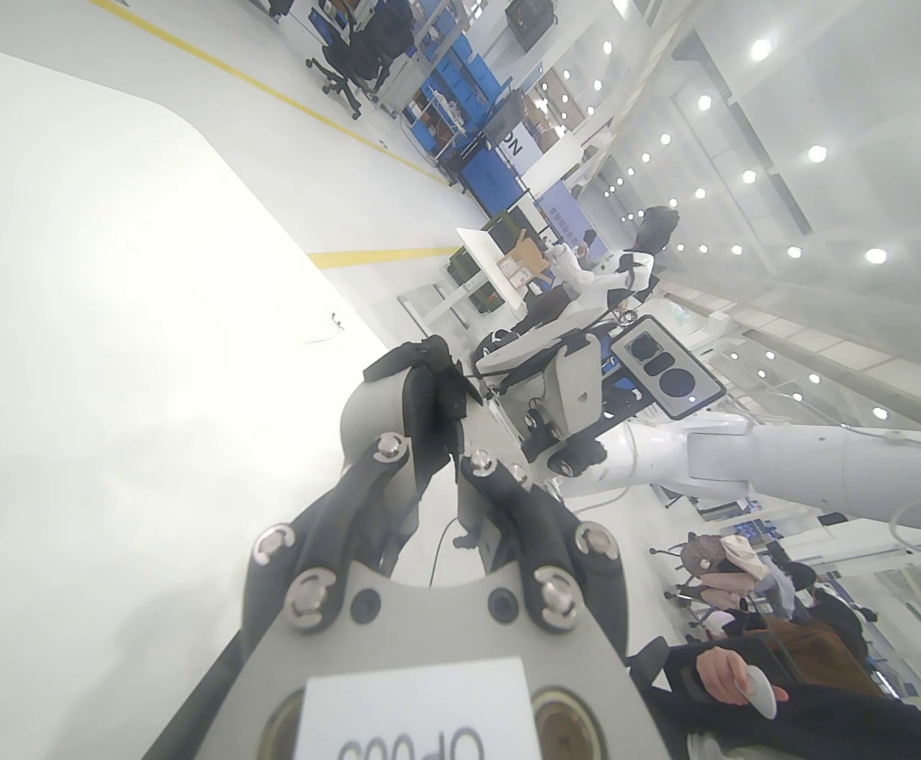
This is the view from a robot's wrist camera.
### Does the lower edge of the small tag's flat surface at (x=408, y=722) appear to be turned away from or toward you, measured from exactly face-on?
toward

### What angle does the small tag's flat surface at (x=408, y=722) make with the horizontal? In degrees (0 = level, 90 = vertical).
49 deg

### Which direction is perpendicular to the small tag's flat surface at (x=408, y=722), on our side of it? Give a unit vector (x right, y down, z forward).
(0.01, -0.86, -0.52)

